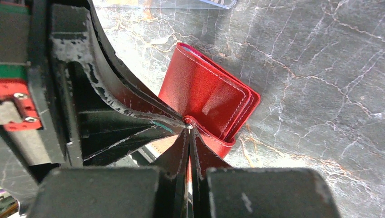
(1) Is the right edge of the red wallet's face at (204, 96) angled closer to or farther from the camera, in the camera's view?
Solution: Closer to the camera
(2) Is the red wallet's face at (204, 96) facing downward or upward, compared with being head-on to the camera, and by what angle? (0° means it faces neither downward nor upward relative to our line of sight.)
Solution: Downward by 7 deg
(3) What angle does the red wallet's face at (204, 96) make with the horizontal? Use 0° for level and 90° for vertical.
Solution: 5 deg
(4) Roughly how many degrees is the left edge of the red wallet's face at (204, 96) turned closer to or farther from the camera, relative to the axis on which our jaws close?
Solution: Farther from the camera by 34 deg
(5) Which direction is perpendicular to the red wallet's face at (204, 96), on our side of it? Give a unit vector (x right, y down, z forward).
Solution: (-0.57, 0.16, -0.81)
